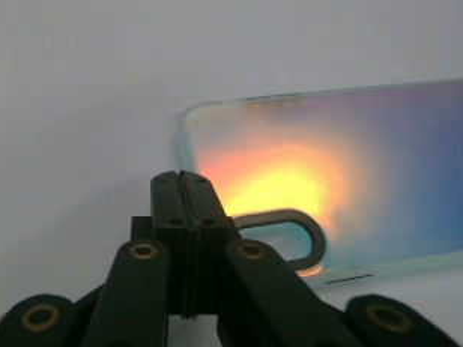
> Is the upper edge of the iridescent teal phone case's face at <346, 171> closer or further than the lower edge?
Further.
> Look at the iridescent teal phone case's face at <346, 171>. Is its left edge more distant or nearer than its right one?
Nearer.
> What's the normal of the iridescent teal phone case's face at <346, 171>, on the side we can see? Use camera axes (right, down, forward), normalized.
(0.23, -0.46, -0.86)
